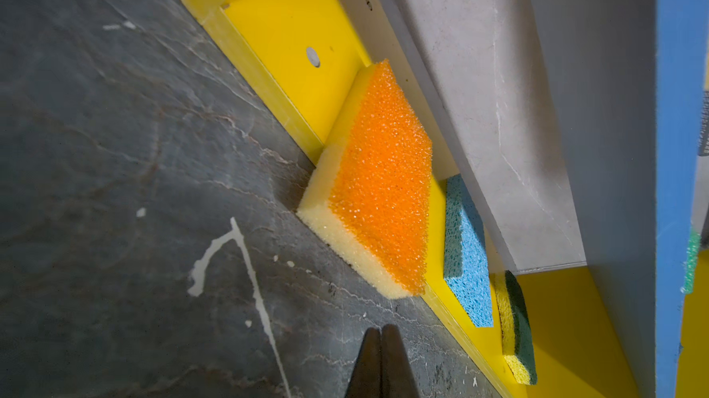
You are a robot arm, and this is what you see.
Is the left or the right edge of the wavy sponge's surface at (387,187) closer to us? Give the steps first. Normal (right, down, forward): [0.76, -0.27, -0.59]
Result: the left edge
